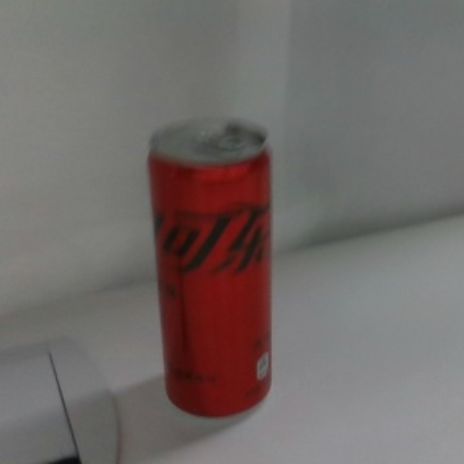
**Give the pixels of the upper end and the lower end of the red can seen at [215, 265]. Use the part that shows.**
[208, 119] and [223, 415]

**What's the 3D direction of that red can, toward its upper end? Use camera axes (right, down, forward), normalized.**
(-0.03, -0.87, -0.49)

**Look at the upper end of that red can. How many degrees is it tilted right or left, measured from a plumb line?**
Right by 2°.

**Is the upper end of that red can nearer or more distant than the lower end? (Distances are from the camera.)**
Nearer.

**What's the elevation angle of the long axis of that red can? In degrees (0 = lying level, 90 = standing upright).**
87°.

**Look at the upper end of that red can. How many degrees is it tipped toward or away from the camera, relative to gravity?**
Away from the camera by 2°.

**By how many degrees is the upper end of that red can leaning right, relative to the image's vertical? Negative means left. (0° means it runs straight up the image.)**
-3

